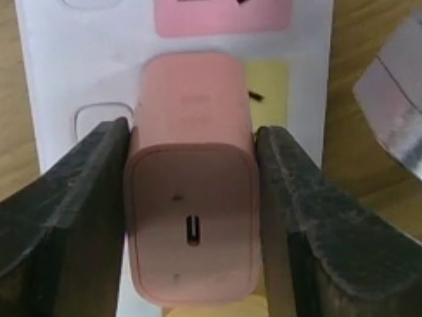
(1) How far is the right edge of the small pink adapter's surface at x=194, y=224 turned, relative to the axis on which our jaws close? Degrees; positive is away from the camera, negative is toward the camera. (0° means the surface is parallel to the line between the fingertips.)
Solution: 4
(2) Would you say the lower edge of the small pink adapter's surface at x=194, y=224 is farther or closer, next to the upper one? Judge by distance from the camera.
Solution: farther
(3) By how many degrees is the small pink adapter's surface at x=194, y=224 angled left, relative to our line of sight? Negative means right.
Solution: -3
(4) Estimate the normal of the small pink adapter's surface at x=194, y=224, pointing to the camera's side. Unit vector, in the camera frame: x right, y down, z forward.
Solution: (0.06, 0.52, -0.85)
